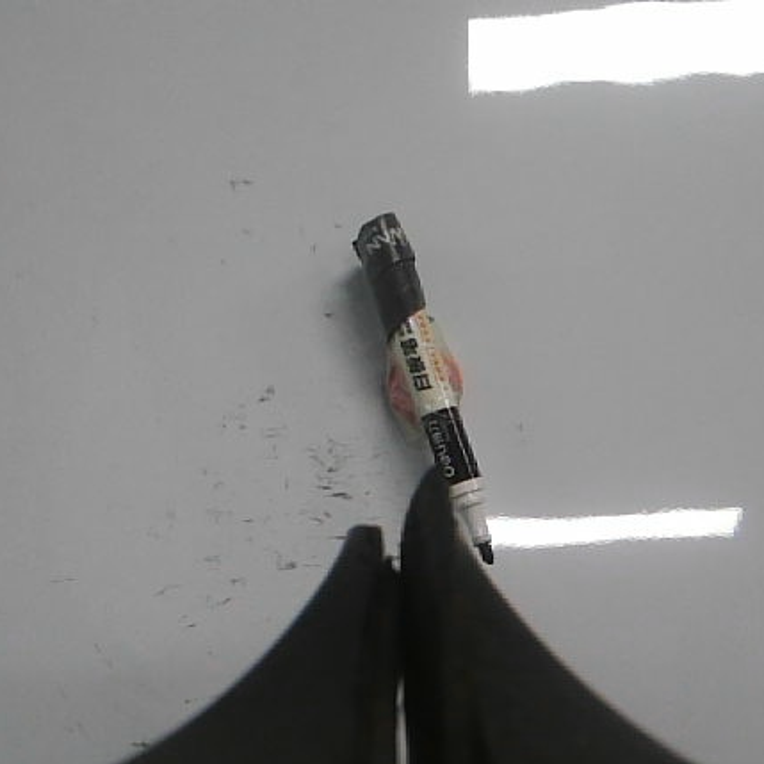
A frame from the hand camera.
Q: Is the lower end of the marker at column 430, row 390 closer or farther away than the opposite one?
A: closer
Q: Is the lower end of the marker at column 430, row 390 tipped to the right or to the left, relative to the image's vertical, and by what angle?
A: right by 19°
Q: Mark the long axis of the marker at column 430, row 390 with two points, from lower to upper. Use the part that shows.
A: column 489, row 564 and column 371, row 218
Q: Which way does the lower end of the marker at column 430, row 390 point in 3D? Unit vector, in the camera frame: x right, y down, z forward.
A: (0.31, 0.93, -0.21)
